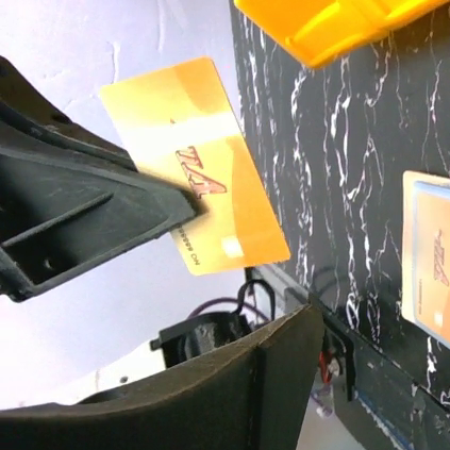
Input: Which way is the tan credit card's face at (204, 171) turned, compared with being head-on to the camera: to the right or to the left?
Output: to the left
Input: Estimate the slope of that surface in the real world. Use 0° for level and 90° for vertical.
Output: 50 degrees
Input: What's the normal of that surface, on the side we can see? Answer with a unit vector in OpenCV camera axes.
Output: x=-0.49, y=0.33, z=-0.81
